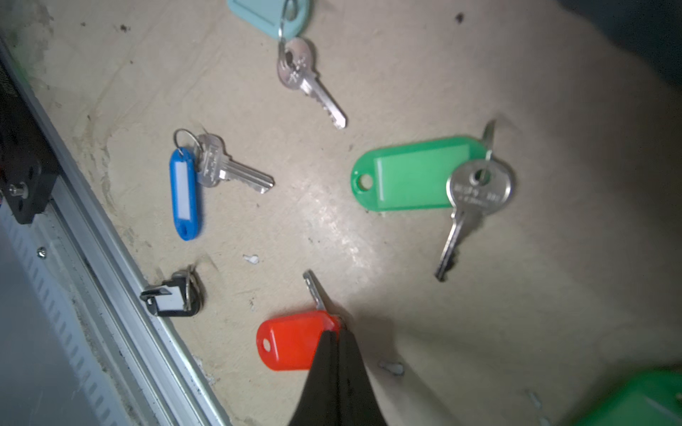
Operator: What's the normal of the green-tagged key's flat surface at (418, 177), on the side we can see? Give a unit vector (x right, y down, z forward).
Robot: x=-0.34, y=0.13, z=-0.93
